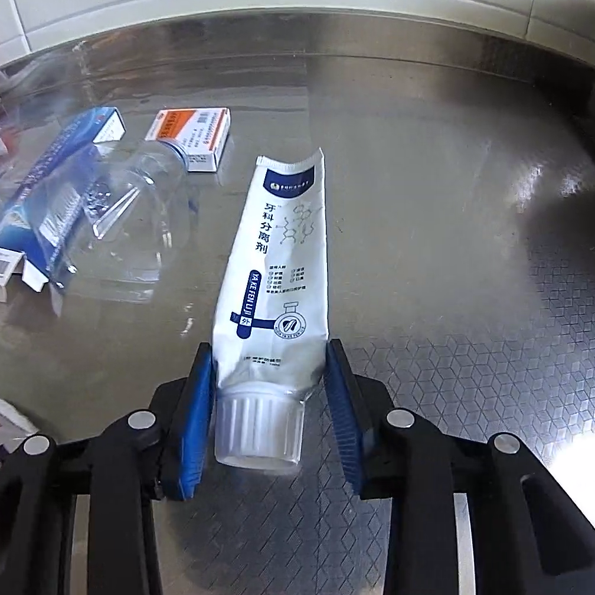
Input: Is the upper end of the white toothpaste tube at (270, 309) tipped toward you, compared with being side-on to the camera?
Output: nope
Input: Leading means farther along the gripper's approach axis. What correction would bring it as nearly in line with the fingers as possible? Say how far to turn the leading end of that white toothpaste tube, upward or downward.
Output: turn it 30 degrees downward
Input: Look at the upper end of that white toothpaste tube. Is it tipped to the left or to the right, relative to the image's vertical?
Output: to the right
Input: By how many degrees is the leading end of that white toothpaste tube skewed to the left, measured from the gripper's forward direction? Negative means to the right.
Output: -7
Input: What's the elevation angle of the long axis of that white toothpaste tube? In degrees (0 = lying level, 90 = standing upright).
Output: 8 degrees
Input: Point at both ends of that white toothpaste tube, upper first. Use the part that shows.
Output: (293, 146) and (247, 471)
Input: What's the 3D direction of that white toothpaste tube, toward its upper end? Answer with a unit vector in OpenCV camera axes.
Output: x=0.06, y=-0.77, z=0.63
